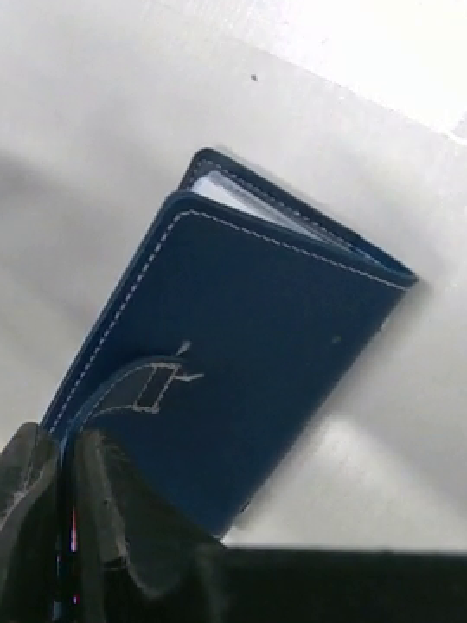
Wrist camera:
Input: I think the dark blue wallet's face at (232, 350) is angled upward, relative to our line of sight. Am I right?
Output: No
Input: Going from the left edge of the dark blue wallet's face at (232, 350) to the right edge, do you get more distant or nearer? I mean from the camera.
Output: More distant
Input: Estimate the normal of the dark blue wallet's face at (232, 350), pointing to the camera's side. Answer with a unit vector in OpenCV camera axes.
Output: x=0.52, y=0.51, z=-0.69
